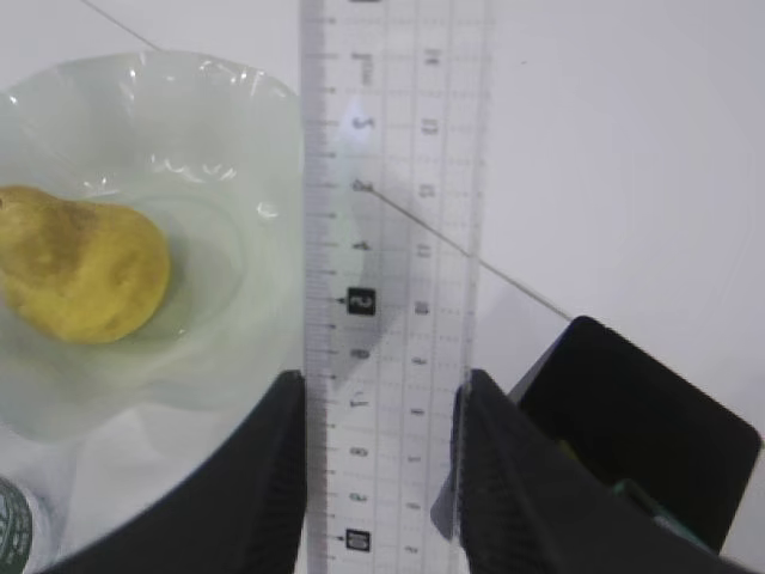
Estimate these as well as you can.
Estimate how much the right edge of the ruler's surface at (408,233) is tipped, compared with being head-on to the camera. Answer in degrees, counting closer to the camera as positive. 0
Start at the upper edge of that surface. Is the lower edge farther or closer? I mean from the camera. farther
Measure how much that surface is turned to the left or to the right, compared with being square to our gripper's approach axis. 4 degrees to the left
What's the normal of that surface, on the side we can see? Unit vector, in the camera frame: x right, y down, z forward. [-0.05, 0.29, -0.95]
